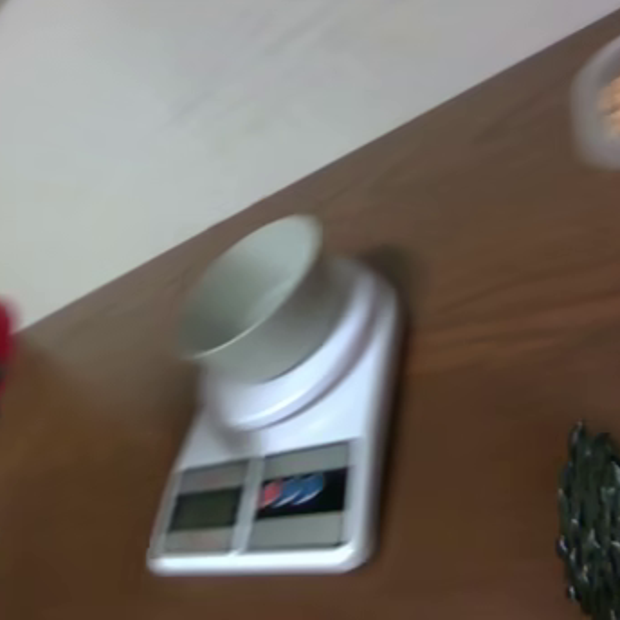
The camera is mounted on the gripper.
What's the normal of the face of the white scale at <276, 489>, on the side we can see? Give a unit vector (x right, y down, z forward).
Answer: (-0.60, -0.57, -0.56)
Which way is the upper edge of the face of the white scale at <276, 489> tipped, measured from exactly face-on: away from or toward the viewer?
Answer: away from the viewer
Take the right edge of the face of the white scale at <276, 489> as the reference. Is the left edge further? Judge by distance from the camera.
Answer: yes
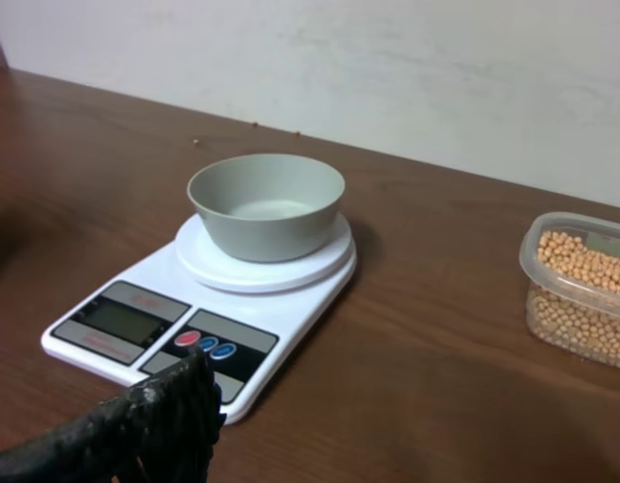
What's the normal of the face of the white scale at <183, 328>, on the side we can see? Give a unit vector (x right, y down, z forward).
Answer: (-0.10, -0.78, -0.61)
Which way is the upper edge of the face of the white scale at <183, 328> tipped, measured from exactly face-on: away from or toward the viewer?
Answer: away from the viewer
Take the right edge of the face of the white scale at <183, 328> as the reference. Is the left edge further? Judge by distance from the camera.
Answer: yes
